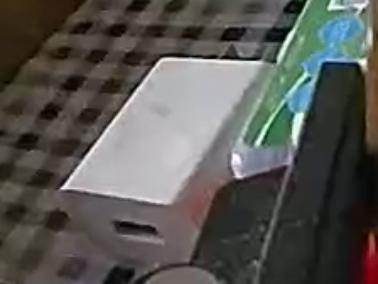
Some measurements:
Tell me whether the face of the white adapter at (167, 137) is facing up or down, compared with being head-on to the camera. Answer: Up.
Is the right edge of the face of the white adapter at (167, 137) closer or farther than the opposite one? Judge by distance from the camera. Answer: Closer.
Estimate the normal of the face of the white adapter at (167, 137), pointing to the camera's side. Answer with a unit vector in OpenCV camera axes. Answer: x=-0.38, y=-0.72, z=-0.58
